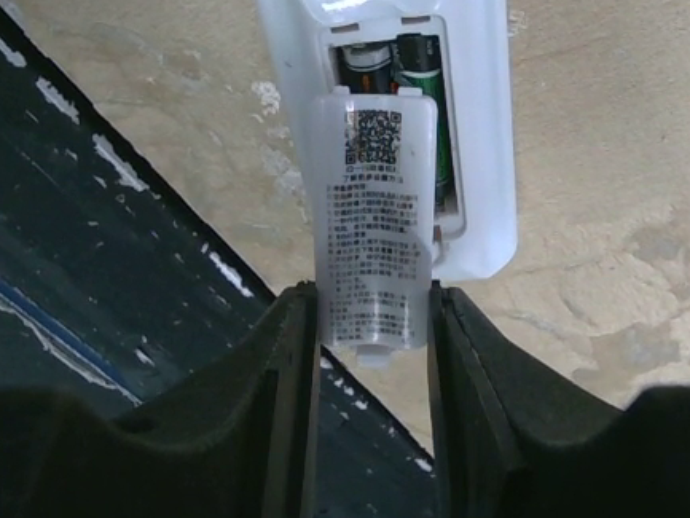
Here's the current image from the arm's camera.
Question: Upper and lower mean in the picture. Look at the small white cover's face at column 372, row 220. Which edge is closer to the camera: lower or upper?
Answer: the upper edge

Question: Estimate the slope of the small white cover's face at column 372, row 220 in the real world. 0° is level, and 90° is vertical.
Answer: 16°

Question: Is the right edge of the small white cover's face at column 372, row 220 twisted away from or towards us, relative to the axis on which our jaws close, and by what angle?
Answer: 3° towards us

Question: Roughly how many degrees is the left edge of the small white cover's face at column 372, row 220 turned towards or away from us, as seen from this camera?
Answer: 5° away from us

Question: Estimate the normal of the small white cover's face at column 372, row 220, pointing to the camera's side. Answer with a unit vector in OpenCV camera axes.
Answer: x=-0.11, y=0.47, z=-0.87

